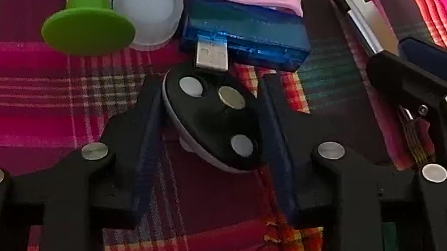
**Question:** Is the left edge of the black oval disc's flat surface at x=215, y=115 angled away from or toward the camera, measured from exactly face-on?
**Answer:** Toward.

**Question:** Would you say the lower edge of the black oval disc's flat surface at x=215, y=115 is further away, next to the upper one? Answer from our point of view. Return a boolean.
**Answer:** False

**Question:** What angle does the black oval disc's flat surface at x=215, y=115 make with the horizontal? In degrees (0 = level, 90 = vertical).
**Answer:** 9 degrees.

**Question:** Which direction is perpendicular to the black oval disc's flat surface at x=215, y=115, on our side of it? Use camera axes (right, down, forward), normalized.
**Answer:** (0.36, -0.38, -0.85)

